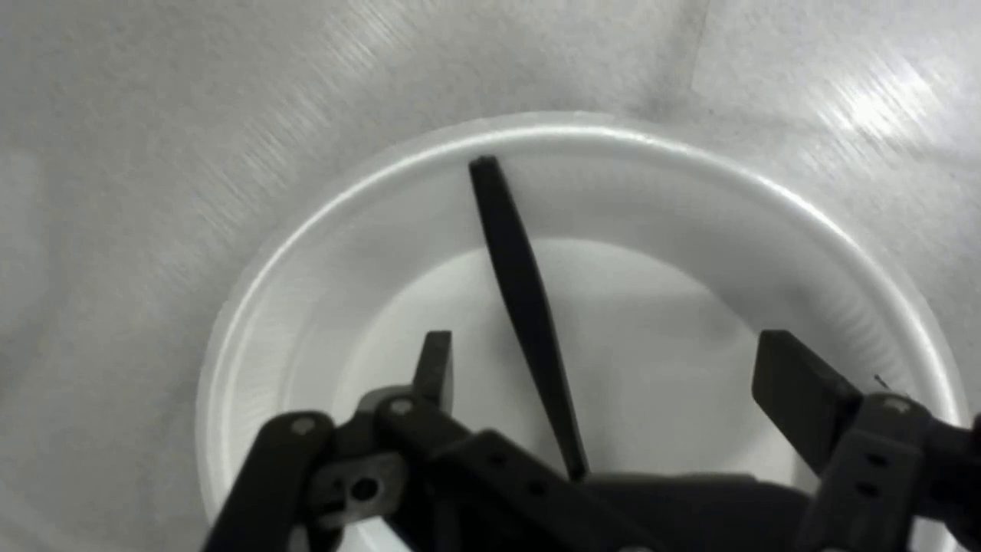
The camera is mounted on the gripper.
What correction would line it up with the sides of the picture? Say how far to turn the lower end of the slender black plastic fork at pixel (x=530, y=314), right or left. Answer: turn it 17 deg left
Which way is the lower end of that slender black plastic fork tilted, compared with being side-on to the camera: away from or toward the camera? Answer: away from the camera
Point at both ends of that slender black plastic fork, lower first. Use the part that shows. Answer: (x=580, y=479) and (x=481, y=157)
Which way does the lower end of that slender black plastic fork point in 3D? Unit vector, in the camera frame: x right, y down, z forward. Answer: x=0.29, y=0.90, z=0.32
